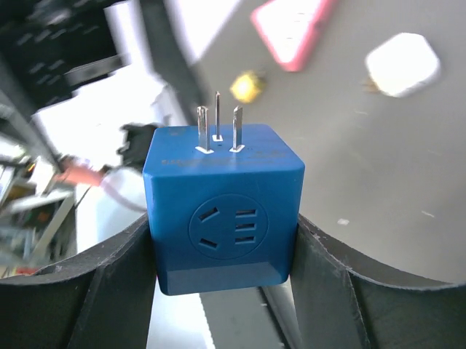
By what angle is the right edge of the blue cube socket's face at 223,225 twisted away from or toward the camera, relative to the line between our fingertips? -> away by 7°
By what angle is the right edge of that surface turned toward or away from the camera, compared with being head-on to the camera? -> away by 8°
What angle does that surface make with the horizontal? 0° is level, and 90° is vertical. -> 66°
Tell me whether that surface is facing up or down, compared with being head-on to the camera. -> down
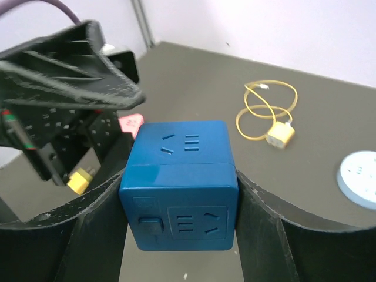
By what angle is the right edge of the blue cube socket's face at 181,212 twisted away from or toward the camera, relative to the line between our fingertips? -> toward by 2°
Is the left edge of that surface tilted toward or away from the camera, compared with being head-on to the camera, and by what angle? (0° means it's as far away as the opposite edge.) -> away by 3°
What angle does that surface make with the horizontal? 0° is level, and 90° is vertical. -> 70°
